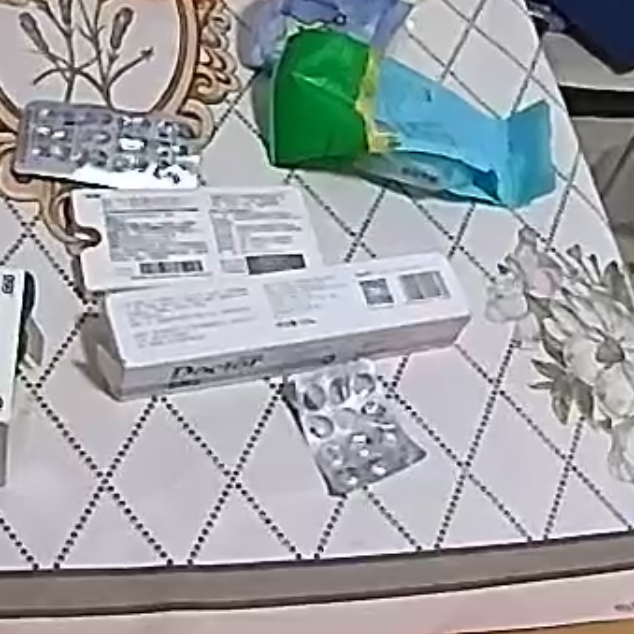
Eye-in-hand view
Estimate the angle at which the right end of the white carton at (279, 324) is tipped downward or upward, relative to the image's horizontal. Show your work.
Ends: right (471, 298); left (87, 348)
Result: Upward by 8°.
